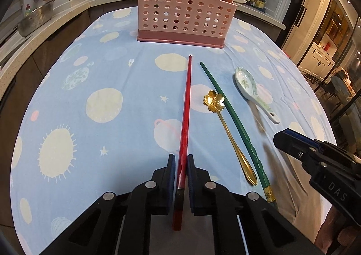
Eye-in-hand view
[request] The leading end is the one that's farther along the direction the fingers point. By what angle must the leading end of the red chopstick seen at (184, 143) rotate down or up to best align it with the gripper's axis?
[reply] turn it down by 42 deg
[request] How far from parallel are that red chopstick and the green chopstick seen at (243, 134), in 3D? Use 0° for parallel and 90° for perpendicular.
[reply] 22 deg
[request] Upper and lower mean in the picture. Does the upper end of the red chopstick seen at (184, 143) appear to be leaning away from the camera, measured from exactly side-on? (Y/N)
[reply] Y
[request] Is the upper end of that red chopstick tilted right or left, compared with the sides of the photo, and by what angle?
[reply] right by 4 deg
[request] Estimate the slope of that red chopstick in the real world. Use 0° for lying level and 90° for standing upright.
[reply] 1 deg
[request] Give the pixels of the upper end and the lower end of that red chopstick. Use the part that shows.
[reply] (190, 55) and (176, 230)
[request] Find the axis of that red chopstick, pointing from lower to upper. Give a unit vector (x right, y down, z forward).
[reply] (0.08, -0.86, 0.50)
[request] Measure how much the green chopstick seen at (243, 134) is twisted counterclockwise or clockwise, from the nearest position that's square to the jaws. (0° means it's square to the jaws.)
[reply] counterclockwise by 24 deg
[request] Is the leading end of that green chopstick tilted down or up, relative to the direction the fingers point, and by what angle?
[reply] up by 45 deg
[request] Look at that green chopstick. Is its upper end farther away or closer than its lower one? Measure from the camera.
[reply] farther away
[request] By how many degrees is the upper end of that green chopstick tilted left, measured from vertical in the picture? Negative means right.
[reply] 26
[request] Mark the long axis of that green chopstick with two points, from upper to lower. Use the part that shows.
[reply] (200, 62) and (274, 211)
